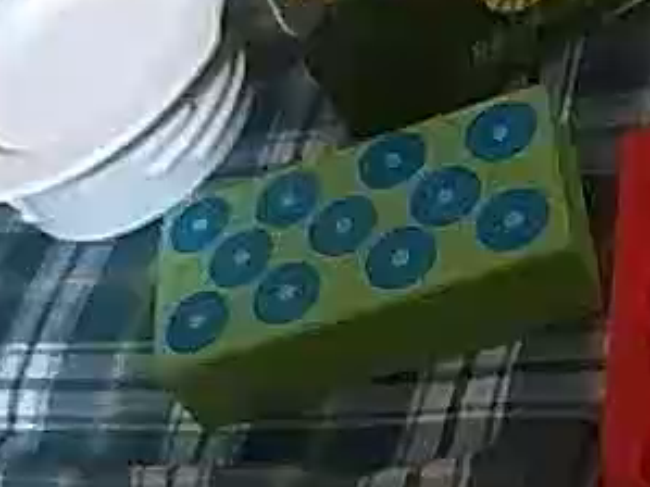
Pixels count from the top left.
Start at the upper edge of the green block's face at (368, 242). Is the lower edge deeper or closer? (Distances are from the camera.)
closer

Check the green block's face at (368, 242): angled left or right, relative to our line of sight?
left

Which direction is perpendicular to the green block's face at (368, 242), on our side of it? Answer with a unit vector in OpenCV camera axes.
x=-0.43, y=-0.58, z=-0.69

